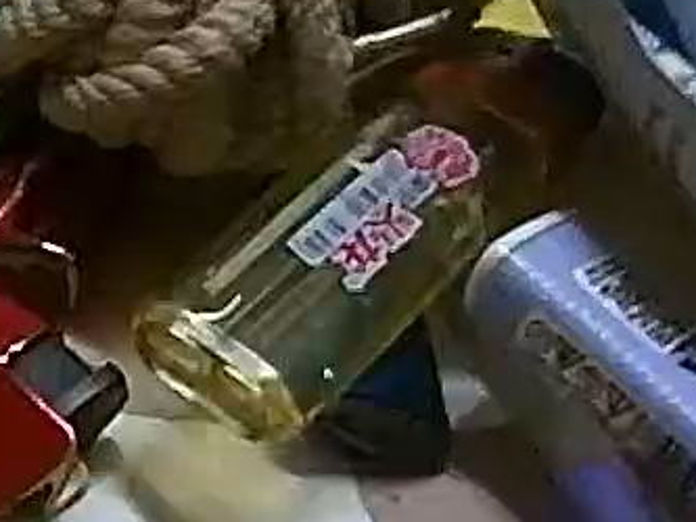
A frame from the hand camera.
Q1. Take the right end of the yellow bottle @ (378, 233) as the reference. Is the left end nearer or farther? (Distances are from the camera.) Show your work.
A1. Ends: left (191, 412); right (562, 54)
Axis, right to left (right, down, forward): [-0.56, 0.53, -0.64]
Result: Nearer.

